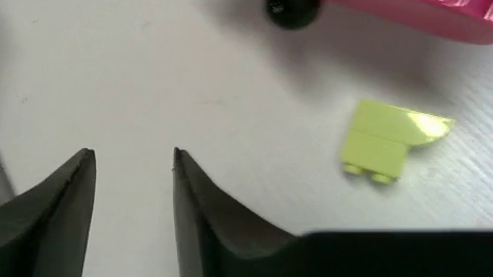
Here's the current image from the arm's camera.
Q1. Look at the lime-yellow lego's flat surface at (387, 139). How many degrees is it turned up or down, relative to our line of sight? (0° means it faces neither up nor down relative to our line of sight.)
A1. Up by 8 degrees.

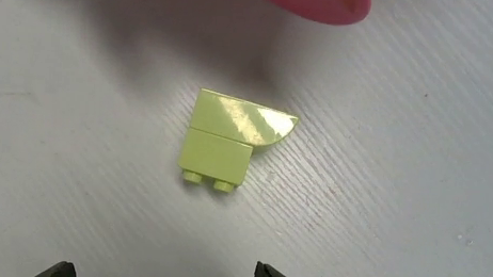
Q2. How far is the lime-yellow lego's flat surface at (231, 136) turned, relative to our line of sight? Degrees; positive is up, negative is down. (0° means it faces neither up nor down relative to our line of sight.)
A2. 9

